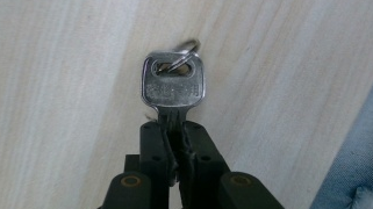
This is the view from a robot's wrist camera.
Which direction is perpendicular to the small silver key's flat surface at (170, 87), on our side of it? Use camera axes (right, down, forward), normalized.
[0.12, 0.09, -0.99]
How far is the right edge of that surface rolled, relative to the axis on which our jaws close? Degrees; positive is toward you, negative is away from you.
1
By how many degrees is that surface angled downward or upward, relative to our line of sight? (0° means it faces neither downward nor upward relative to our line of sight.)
Downward by 2°.
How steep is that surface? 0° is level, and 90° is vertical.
0°.
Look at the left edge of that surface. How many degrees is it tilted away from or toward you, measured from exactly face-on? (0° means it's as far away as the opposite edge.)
Toward me by 3°.
